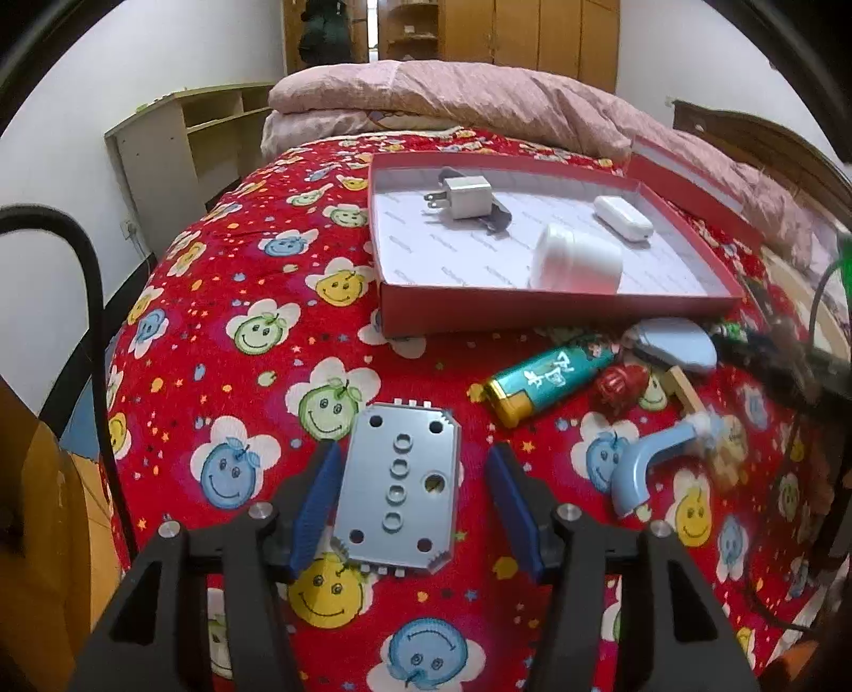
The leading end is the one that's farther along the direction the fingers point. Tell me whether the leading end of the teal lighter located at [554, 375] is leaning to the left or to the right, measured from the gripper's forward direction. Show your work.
Ends: right [615, 340]; left [491, 407]
Axis, left to right (right, down, forward): [0.89, -0.34, 0.29]
Fingers: [-0.05, -0.21, 0.98]
Result: right
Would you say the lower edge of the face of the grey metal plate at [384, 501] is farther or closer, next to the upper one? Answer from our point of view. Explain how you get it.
Normal (right, down, forward): [0.03, -0.60, -0.80]
Result: closer
